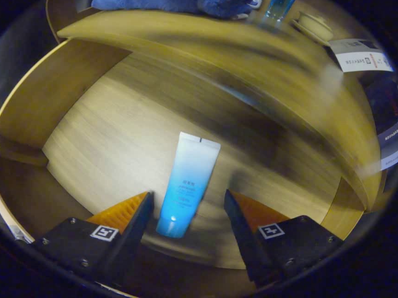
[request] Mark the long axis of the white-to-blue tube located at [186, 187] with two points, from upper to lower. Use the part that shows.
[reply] [202, 136] and [168, 237]
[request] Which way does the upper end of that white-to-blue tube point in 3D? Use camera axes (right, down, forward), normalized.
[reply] [0.26, -0.95, 0.19]
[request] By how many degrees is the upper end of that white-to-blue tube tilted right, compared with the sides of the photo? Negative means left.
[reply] 19
